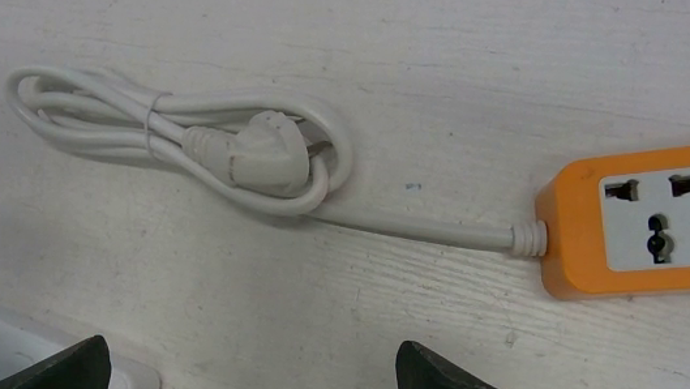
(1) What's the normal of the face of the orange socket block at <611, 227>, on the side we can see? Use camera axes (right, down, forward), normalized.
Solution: (-0.16, -0.26, -0.95)
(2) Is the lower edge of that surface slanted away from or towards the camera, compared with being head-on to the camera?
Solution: towards
